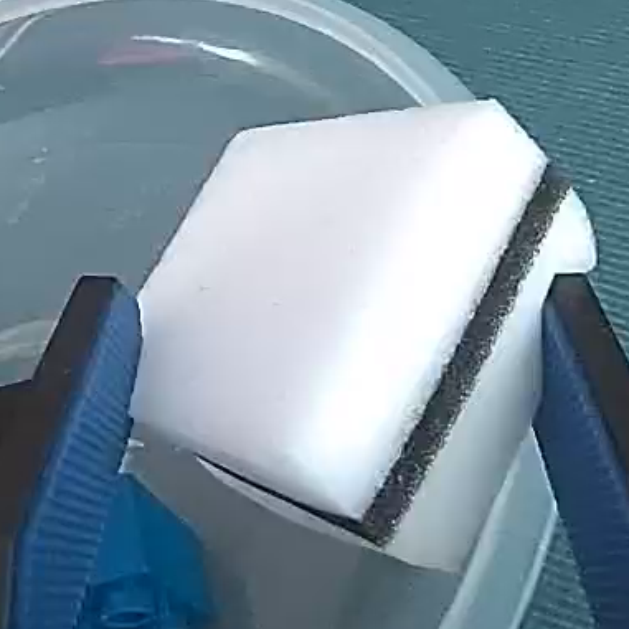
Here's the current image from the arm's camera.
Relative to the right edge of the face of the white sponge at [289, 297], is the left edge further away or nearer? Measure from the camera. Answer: Further away
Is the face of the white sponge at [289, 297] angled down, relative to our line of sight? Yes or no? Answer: No
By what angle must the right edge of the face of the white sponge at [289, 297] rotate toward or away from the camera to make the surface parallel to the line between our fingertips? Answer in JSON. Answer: {"turn": "away", "degrees": 35}
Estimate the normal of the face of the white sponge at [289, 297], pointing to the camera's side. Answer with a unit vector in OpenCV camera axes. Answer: x=-0.57, y=-0.45, z=-0.69
